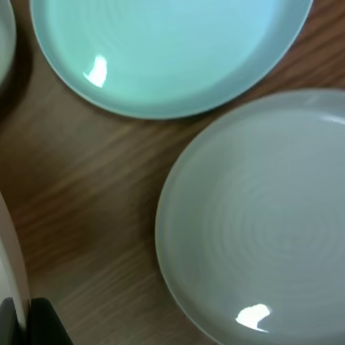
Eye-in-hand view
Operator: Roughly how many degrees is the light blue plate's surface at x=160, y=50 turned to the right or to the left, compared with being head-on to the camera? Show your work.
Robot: Normal (right, down, forward): (0.19, 0.00, -0.98)
Result: To the right by 8 degrees.
